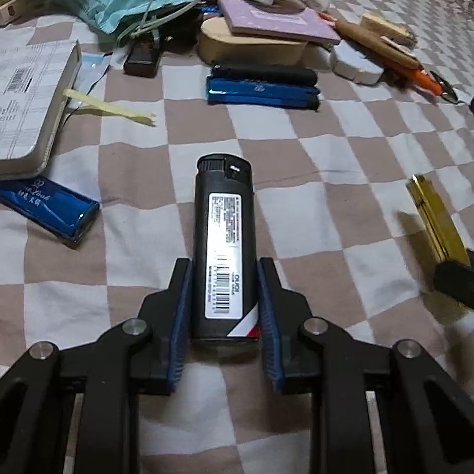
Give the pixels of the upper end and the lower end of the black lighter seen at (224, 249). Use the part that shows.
(224, 153) and (224, 344)
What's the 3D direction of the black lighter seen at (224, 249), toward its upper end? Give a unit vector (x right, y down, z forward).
[-0.02, -0.93, 0.37]
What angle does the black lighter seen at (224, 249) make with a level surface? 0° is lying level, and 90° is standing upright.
4 degrees
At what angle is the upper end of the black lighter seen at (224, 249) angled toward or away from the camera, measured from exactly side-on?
21 degrees away from the camera
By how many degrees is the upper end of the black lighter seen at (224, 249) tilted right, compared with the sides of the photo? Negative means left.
0
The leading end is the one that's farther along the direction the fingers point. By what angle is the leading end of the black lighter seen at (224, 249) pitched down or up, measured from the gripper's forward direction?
44 degrees up
